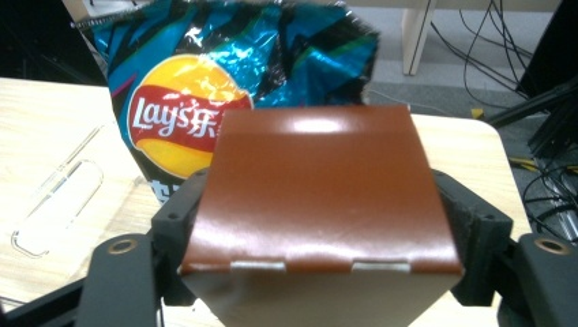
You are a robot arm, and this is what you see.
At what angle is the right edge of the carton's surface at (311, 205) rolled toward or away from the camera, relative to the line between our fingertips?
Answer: 3° toward the camera
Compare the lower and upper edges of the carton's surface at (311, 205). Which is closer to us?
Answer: The lower edge
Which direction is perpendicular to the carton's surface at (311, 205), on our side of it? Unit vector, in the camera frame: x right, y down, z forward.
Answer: [-0.04, -0.61, -0.79]
